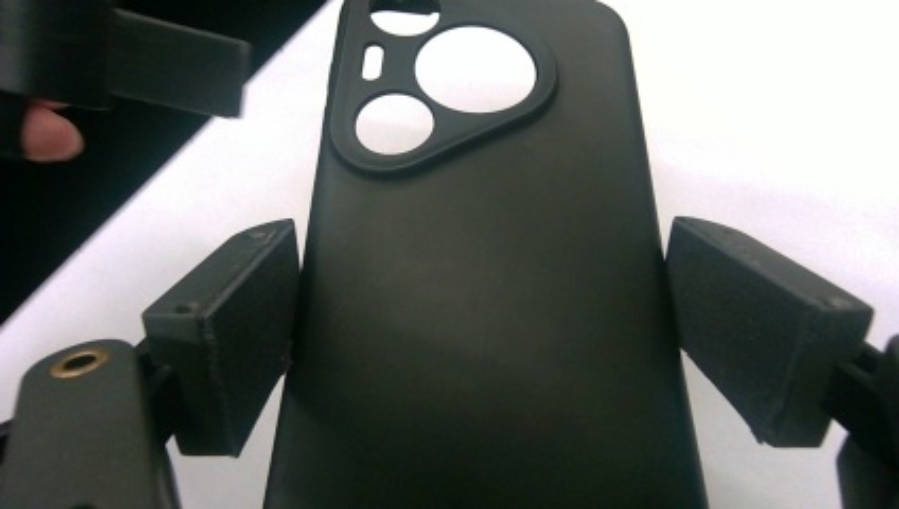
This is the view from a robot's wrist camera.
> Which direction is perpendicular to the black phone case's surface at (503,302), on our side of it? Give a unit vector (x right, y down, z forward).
(0.03, -0.37, -0.93)
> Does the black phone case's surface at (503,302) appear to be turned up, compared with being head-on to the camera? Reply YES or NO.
YES
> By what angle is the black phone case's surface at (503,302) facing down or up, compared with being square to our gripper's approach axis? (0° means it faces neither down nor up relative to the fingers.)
Up by 40°
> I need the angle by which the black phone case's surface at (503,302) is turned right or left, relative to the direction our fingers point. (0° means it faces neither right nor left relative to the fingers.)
Right by 2°
